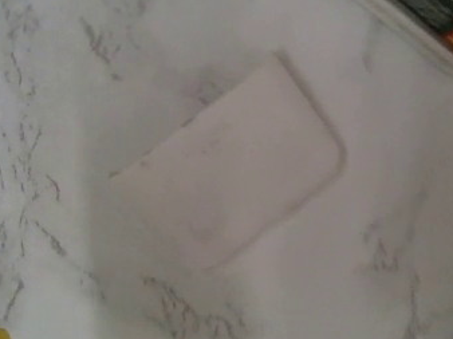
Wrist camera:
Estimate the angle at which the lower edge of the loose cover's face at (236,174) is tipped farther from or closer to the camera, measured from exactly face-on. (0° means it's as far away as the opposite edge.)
Farther by 16°.
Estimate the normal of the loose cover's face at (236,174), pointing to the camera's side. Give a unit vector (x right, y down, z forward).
x=0.10, y=0.26, z=-0.96
